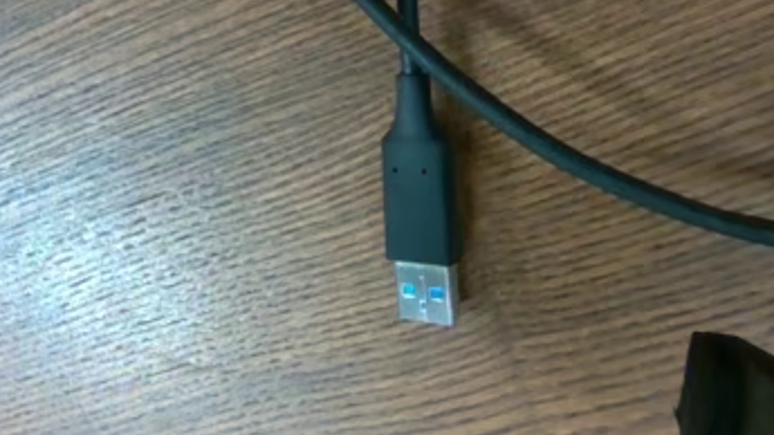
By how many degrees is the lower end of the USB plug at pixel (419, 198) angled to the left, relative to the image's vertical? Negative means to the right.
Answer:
-5
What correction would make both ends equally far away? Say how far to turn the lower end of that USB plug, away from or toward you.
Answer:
Turn it 8° toward me.
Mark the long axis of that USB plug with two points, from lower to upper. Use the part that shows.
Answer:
(429, 327) and (409, 74)
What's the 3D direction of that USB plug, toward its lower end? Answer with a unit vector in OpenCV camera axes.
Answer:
x=0.07, y=0.99, z=0.15
